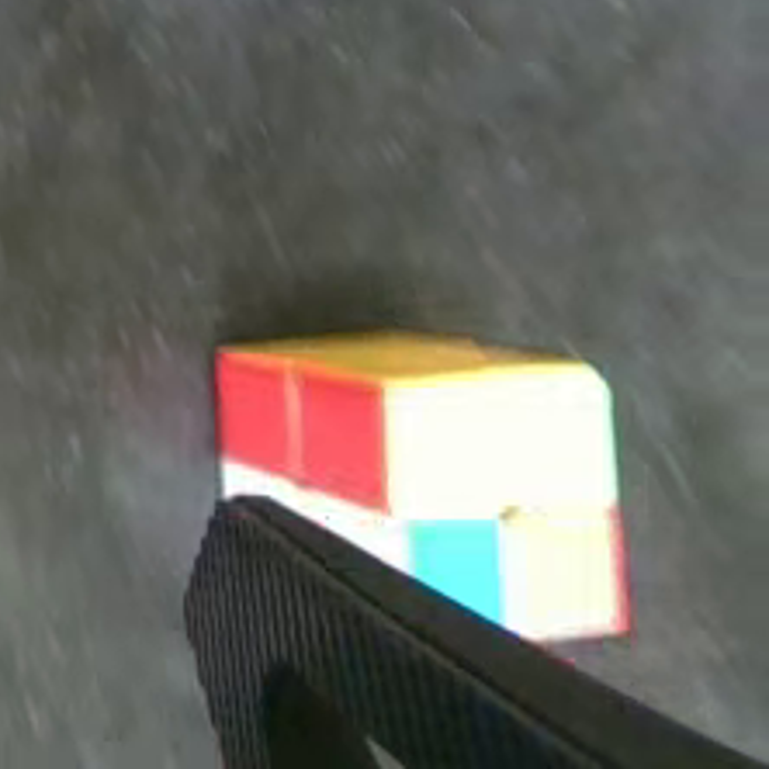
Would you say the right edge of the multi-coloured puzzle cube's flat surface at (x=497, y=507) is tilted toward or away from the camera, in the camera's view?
Away

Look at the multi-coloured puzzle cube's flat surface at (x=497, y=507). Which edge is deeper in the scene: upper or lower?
Lower

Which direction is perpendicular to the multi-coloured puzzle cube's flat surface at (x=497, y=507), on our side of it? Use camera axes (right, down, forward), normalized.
[0.65, 0.13, -0.75]

